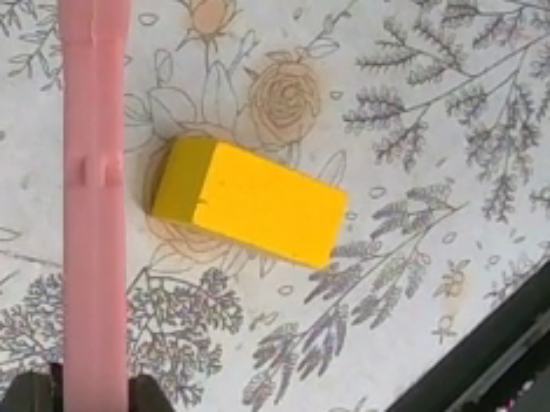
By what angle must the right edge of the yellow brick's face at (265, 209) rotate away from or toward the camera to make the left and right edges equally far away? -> Turn it 33 deg toward the camera
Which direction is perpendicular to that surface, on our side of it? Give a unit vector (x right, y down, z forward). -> [0.55, 0.08, -0.83]
